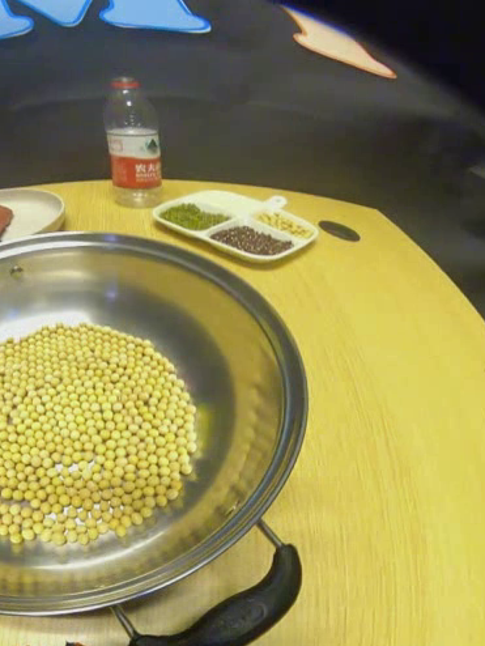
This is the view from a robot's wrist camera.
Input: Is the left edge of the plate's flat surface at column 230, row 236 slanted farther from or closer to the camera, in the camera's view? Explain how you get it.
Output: Normal (right, down, forward): (0.14, -0.74, -0.66)
Result: closer
